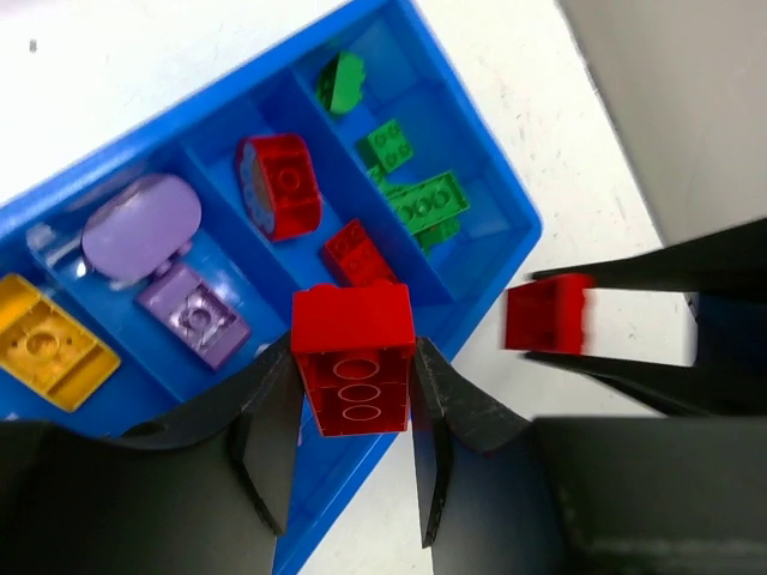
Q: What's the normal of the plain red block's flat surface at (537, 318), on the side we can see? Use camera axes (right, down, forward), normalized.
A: (-0.90, -0.05, -0.44)
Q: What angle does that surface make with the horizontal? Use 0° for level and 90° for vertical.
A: 82 deg
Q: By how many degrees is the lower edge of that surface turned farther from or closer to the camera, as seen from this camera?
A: Closer to the camera by 1 deg
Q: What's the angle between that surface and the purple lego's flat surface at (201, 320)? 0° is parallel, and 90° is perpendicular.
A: 81 deg
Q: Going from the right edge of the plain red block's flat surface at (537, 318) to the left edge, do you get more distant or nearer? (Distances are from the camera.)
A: More distant
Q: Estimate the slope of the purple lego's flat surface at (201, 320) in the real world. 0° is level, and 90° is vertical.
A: 1 deg
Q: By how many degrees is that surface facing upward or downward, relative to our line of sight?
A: Upward by 1 deg
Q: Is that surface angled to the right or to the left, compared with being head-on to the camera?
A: To the right
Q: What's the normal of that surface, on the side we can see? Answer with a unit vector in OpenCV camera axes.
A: (0.58, -0.07, -0.81)
